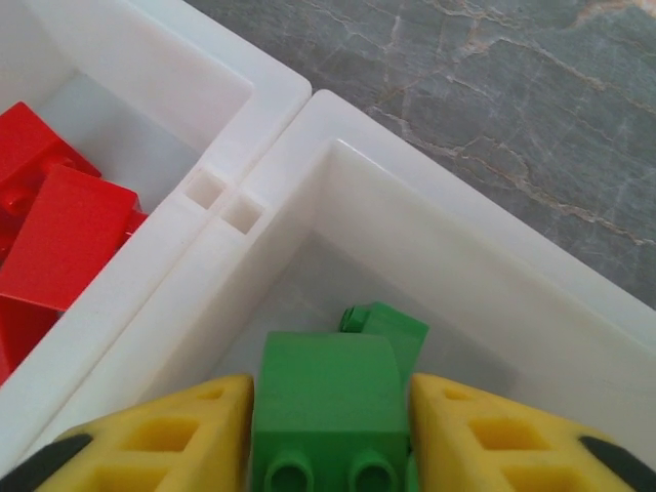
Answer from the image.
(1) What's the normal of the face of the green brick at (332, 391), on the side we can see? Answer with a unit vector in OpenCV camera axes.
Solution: [0.04, -0.83, -0.55]
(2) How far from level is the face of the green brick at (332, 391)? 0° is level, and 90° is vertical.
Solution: 43 degrees
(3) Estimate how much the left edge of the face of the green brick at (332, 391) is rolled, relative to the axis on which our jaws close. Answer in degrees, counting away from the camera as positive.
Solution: -3
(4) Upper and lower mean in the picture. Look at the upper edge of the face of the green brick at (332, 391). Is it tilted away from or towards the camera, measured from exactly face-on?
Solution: away
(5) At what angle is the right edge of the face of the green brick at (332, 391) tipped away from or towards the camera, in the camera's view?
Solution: 3 degrees away
